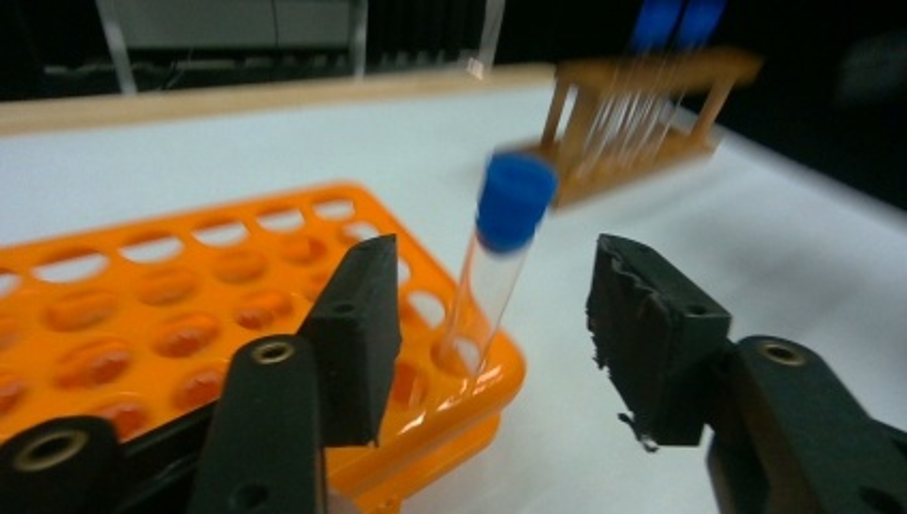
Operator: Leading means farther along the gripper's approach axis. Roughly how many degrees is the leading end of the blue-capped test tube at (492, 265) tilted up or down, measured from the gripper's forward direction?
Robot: 64 deg down
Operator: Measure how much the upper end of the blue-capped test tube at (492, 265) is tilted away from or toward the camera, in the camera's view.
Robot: 46 deg toward the camera
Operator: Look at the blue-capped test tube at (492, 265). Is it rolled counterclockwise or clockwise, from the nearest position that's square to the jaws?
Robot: clockwise
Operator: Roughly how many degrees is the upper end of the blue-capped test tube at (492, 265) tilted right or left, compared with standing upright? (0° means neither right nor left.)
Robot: 1 deg right
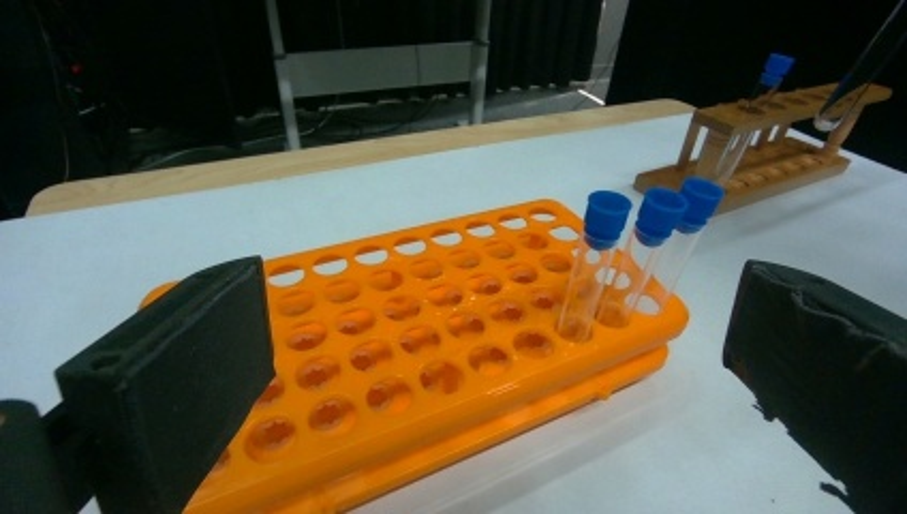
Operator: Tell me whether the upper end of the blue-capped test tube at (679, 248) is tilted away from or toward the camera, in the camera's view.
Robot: toward the camera
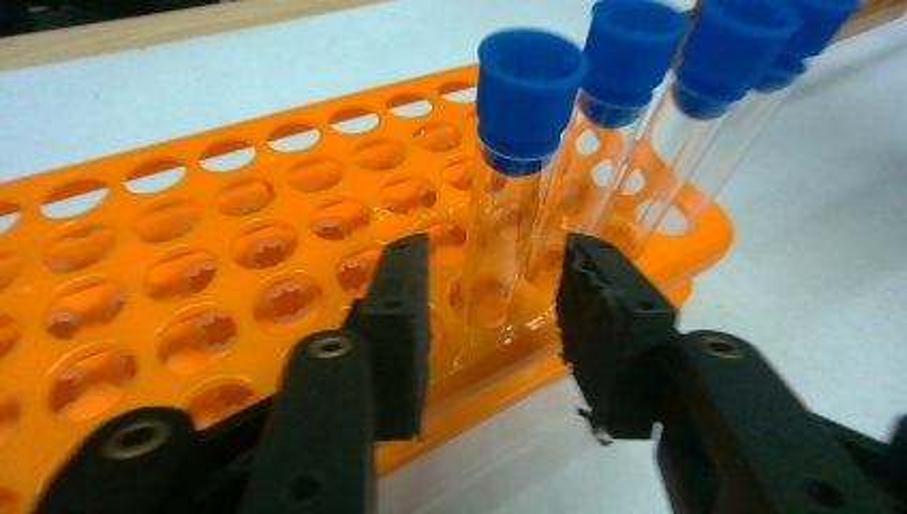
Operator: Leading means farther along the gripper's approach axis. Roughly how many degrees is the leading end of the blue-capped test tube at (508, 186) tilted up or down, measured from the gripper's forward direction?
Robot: 52 deg down
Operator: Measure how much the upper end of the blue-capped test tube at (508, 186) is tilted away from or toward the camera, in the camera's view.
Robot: 52 deg toward the camera
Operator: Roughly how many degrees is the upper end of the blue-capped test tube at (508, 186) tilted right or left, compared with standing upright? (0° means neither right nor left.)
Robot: 1 deg right
